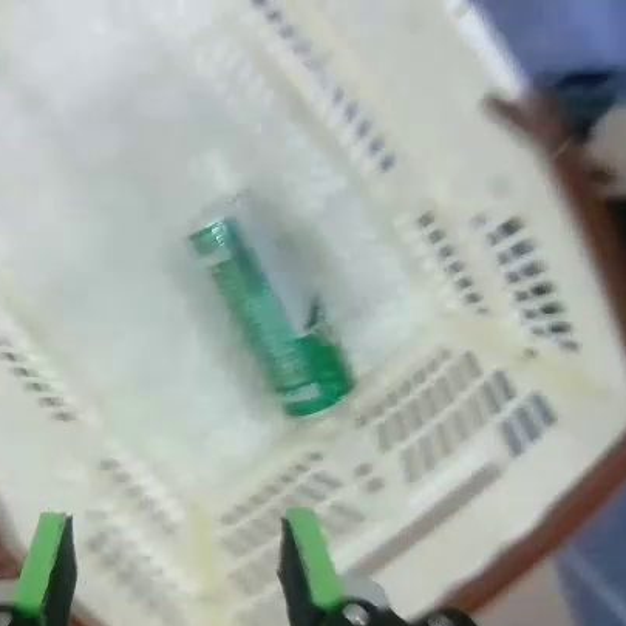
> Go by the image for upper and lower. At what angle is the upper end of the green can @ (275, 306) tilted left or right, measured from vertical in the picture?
27° left
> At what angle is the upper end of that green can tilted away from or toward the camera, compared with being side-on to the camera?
15° toward the camera
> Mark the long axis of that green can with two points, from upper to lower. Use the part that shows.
(221, 206) and (325, 409)
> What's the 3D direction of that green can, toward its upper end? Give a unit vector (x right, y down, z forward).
[-0.42, -0.86, -0.29]
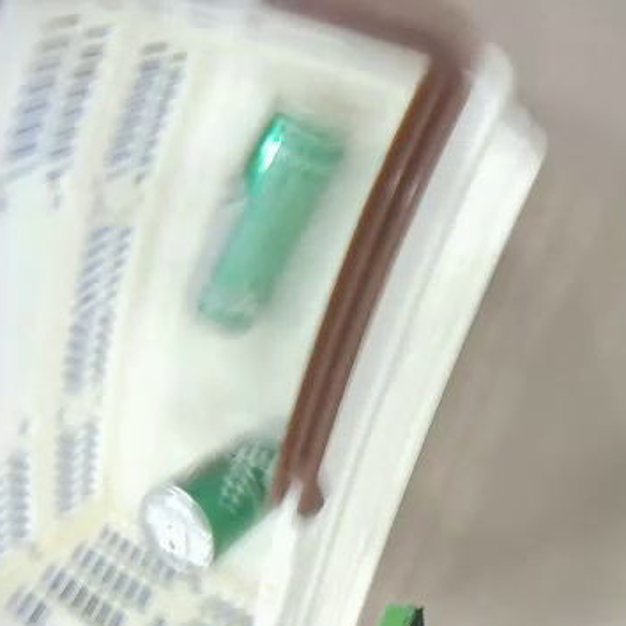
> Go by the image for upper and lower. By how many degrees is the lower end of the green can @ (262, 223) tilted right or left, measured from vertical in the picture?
23° left
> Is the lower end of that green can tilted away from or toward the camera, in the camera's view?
Away from the camera
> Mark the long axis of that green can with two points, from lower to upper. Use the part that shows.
(221, 328) and (309, 120)
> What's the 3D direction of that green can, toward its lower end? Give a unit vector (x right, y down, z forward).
[-0.37, 0.86, 0.35]
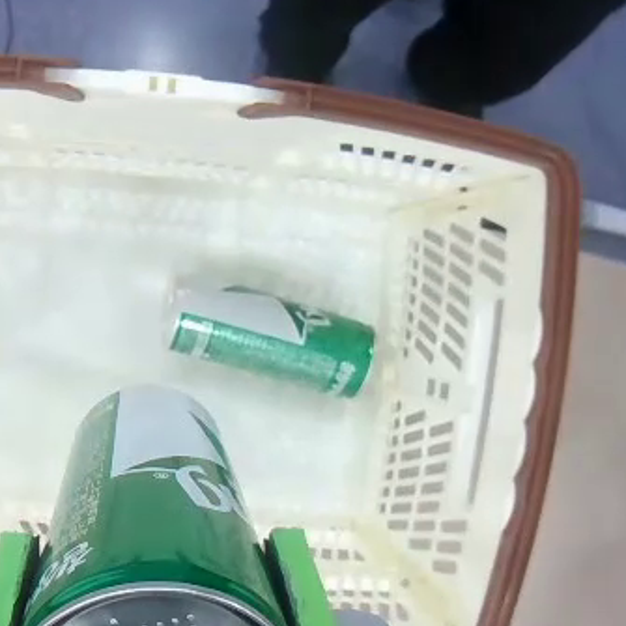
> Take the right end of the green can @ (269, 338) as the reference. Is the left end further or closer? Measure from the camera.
Closer
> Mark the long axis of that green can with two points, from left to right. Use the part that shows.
(168, 313) and (370, 365)
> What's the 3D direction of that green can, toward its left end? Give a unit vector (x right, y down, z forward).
[-0.93, -0.25, -0.26]
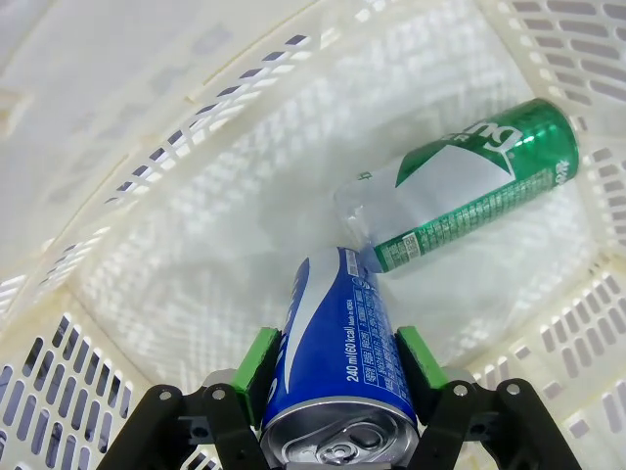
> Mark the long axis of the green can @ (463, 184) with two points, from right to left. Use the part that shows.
(571, 128) and (353, 239)
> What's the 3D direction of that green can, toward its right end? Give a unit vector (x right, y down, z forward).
[0.88, -0.44, -0.14]
